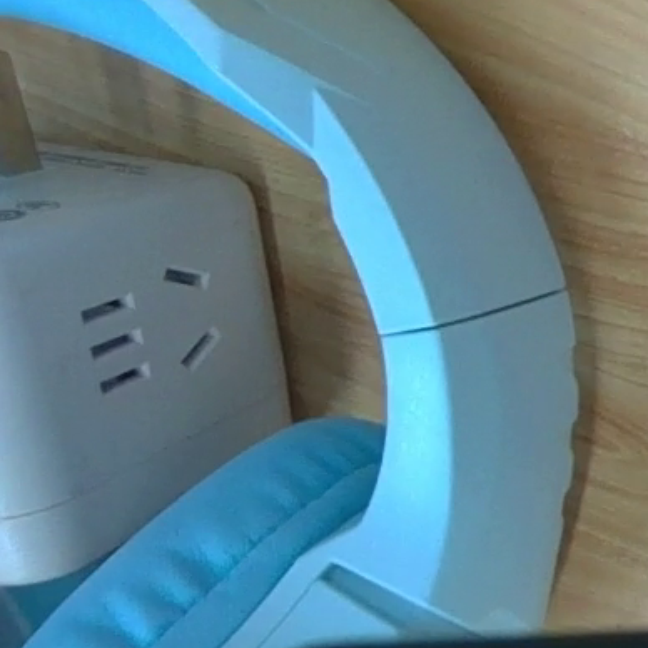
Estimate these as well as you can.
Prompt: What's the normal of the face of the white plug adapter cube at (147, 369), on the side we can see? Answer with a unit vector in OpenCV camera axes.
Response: x=0.78, y=0.10, z=-0.62

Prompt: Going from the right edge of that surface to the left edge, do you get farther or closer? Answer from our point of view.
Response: closer

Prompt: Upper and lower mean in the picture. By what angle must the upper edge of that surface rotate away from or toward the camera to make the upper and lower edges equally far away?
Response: turn it 9 degrees away from the camera

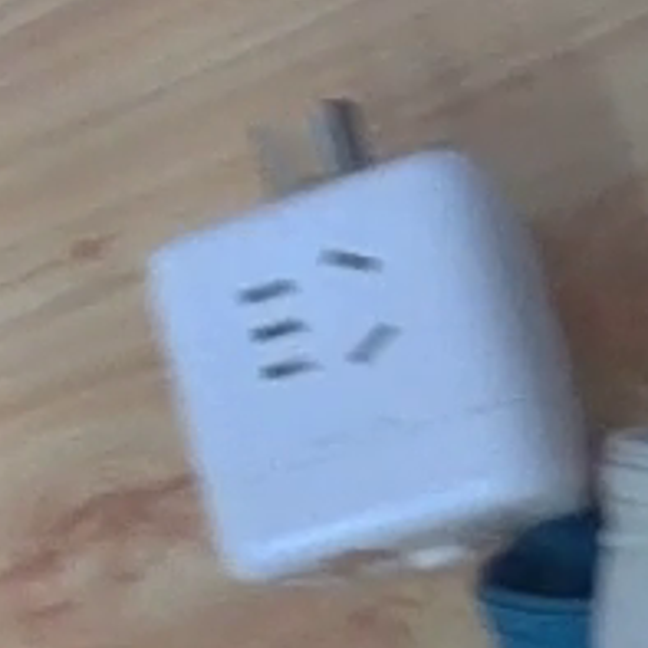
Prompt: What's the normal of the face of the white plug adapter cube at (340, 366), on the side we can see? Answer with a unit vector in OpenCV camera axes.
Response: x=-0.26, y=-0.22, z=-0.94

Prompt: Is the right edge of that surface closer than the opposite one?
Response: yes

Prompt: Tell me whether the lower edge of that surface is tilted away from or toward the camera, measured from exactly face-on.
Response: toward the camera

